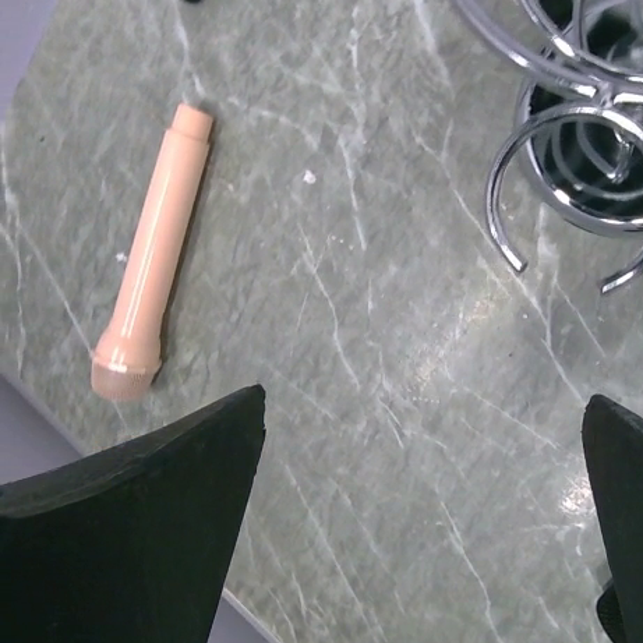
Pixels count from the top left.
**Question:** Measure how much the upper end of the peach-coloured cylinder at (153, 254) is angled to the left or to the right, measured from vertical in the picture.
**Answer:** 15 deg to the right

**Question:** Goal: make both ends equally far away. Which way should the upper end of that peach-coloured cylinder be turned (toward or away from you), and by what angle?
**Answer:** turn it 9 deg away from me

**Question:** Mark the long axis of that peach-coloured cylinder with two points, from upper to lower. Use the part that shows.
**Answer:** (194, 108) and (114, 399)

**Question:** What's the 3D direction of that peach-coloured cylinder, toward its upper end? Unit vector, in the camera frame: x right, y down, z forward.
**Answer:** [0.30, -0.94, -0.18]

